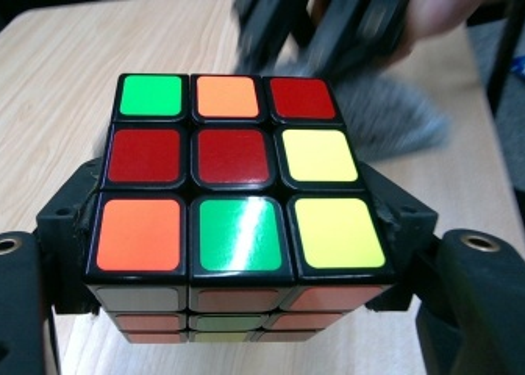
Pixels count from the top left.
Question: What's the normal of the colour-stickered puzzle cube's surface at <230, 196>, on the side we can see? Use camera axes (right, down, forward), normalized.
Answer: x=0.20, y=-0.54, z=-0.82

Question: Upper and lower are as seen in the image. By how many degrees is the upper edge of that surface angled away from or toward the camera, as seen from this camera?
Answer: away from the camera by 31 degrees

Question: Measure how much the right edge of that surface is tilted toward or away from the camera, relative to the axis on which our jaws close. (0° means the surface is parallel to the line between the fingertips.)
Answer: away from the camera by 2 degrees

